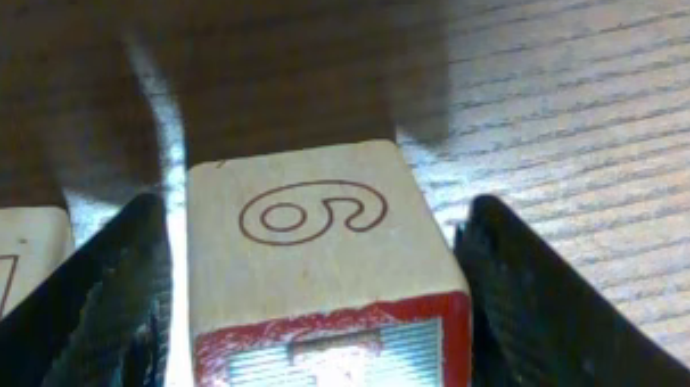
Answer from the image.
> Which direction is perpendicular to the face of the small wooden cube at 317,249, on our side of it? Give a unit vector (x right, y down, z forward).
x=-0.04, y=-0.80, z=-0.59
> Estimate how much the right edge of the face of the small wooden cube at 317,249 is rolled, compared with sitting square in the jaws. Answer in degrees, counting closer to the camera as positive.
4
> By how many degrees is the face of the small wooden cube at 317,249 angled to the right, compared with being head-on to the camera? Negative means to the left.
-5
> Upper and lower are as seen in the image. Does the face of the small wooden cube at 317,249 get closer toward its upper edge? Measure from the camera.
no
